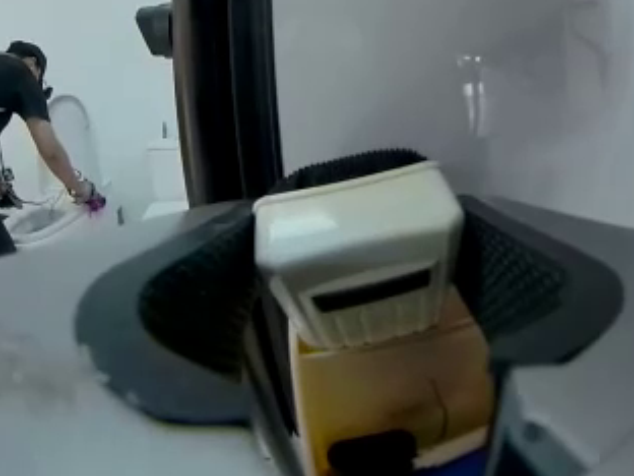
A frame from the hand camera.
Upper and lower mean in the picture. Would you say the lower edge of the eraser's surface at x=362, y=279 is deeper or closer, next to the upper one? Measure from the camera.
deeper
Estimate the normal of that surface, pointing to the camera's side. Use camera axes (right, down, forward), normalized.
x=0.05, y=0.75, z=-0.66
